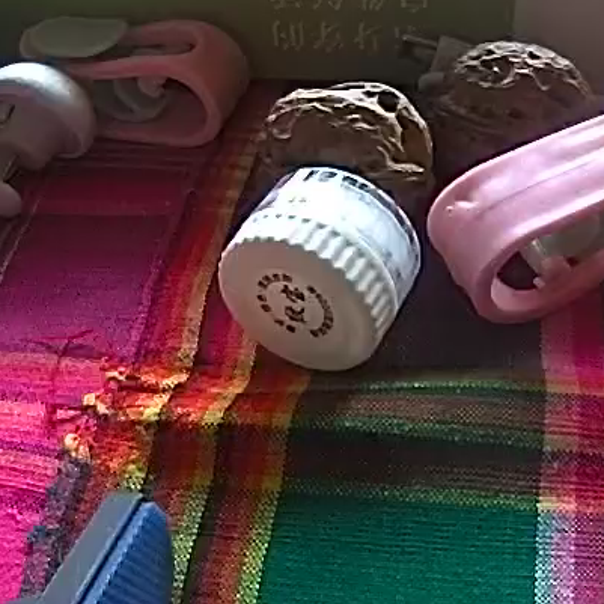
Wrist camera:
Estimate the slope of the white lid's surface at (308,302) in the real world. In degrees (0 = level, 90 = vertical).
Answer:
85°
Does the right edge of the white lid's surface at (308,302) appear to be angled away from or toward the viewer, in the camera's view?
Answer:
toward
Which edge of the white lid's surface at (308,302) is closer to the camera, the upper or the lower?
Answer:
upper
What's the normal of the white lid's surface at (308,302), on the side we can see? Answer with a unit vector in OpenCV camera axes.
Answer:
x=-0.43, y=0.62, z=-0.65
